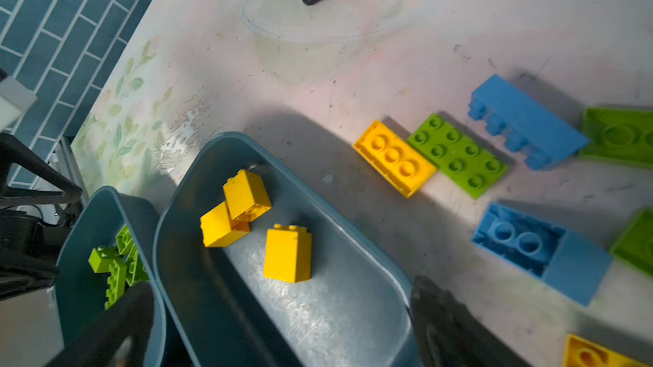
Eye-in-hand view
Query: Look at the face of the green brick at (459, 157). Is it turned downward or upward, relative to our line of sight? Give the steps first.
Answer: Normal (right, down, forward): x=-0.35, y=-0.16, z=-0.92
Result: Up.
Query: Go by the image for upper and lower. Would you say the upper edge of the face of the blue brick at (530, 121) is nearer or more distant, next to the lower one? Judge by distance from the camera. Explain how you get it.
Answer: Normal (right, down, forward): x=-0.36, y=-0.16, z=-0.92
Result: More distant.
